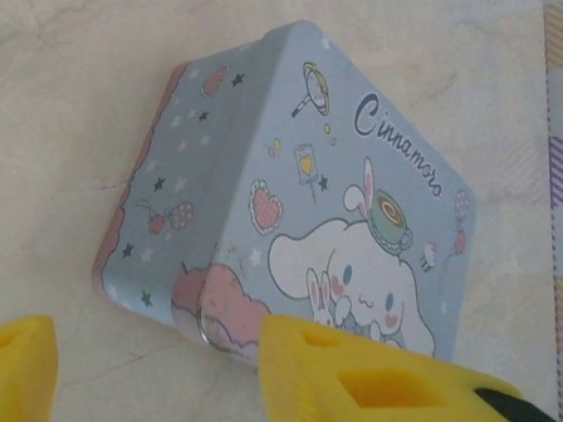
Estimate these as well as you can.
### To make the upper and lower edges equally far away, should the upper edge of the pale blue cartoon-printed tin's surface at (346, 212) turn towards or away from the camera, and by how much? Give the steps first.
Normal (right, down, forward): [0.76, 0.04, -0.64]
Result: turn it 3 deg away from the camera

